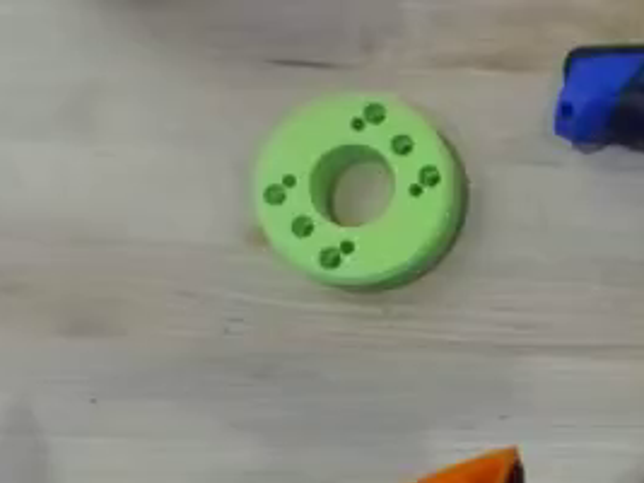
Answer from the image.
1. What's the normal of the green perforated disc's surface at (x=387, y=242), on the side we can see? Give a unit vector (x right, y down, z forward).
[-0.37, -0.25, -0.89]
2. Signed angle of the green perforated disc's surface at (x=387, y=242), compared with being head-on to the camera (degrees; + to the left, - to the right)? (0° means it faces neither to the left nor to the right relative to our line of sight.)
19
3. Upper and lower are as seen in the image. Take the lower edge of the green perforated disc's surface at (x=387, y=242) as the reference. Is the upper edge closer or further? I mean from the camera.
Further
